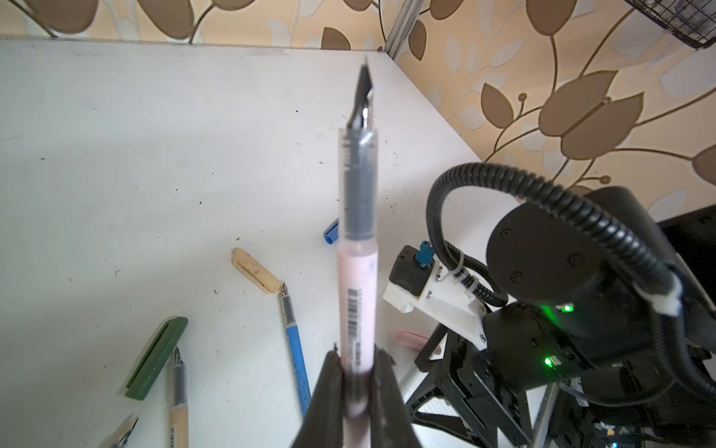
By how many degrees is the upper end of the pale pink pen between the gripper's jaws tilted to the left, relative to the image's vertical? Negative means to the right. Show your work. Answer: Ends: upper 360,64; lower 356,447
Result: -1
